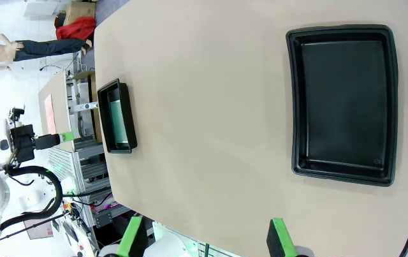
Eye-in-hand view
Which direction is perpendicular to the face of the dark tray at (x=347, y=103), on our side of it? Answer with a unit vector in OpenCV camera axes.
x=-0.64, y=0.14, z=-0.76
